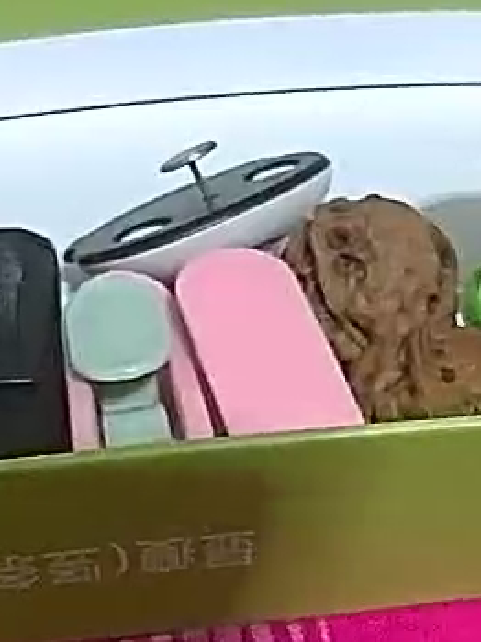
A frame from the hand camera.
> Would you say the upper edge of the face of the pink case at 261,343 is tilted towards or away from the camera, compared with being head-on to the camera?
away
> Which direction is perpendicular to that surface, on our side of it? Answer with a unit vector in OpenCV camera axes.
[0.02, -0.73, -0.68]
